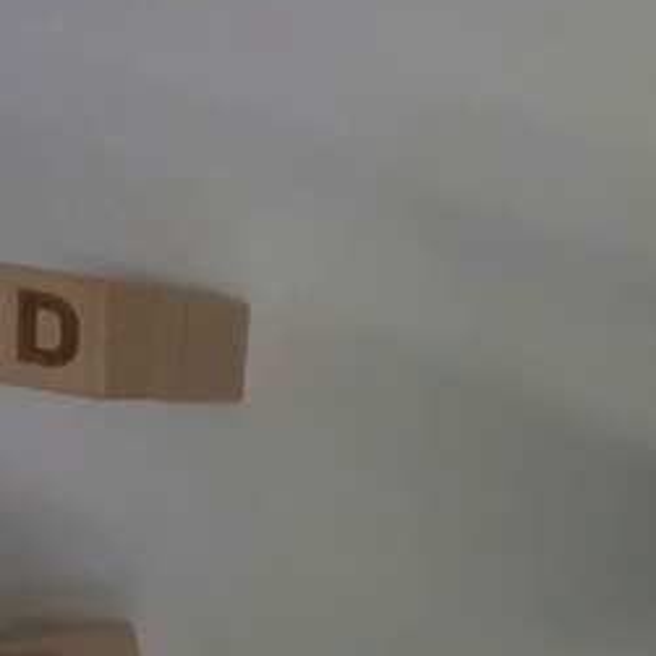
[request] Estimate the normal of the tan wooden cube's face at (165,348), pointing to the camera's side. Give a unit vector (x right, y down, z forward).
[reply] x=0.88, y=0.10, z=-0.47
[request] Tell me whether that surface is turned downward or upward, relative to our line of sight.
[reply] Downward.
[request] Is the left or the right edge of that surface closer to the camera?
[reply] The left edge.
